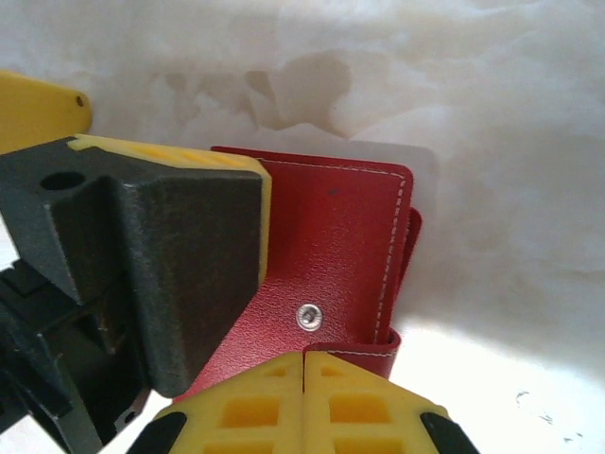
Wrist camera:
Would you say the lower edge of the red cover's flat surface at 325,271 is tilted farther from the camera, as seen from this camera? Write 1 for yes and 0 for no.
1
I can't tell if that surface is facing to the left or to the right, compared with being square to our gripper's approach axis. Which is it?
To the left.
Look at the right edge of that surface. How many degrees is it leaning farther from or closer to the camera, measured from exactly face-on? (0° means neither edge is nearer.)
Closer to the camera by 12 deg.
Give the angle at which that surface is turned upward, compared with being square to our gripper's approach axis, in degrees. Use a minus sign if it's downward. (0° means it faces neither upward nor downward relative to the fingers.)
20
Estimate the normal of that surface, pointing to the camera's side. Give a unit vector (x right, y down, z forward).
x=-0.26, y=0.08, z=-0.96
